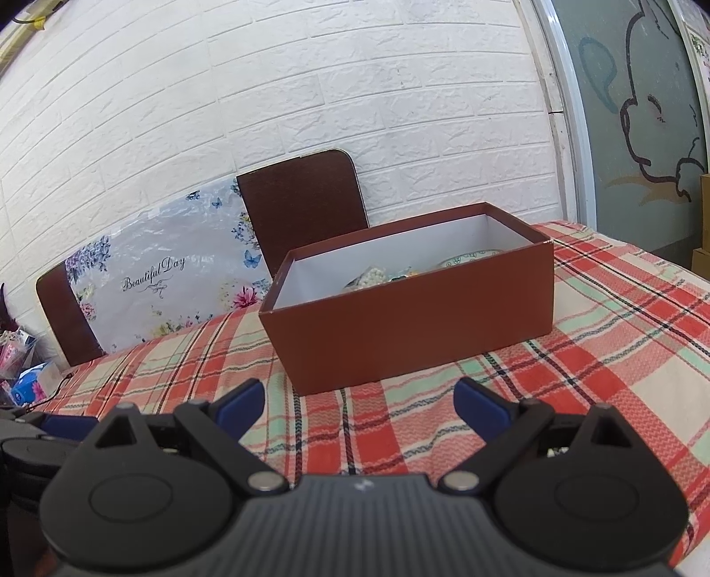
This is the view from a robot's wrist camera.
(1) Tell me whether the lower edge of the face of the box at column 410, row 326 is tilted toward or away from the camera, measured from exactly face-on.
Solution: Away from the camera.
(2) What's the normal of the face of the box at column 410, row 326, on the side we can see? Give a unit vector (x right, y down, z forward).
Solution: x=0.02, y=0.45, z=-0.89
